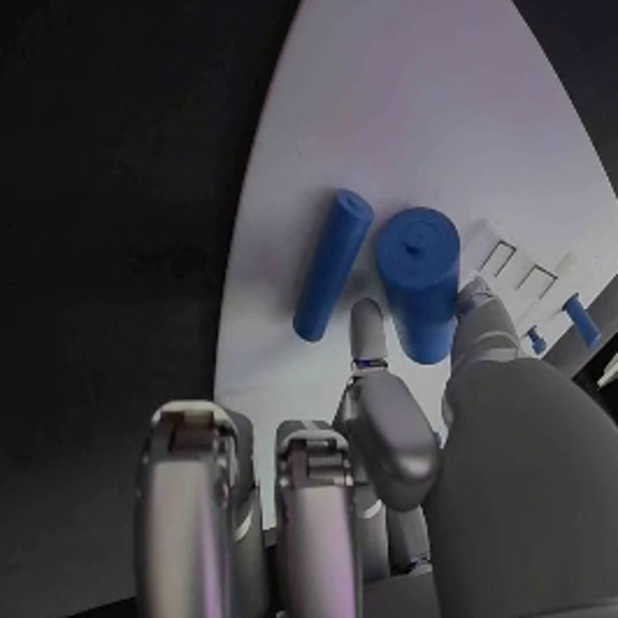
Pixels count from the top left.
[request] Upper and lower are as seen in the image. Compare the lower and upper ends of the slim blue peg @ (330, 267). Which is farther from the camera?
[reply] Lower.
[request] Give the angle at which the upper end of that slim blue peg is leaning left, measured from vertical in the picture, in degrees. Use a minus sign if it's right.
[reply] -22
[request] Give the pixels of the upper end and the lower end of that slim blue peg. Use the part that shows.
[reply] (360, 196) and (303, 339)
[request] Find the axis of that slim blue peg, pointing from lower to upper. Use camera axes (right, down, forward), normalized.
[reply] [0.32, -0.71, -0.63]
